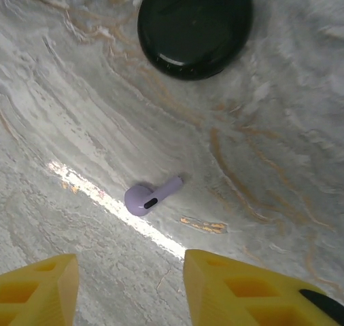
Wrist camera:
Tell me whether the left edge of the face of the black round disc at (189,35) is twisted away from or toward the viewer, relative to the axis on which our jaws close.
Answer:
away
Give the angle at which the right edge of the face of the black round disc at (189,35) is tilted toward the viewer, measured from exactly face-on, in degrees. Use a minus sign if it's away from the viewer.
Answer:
4
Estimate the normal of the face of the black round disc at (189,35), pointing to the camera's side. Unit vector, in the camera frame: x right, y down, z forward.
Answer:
x=-0.11, y=0.20, z=-0.97
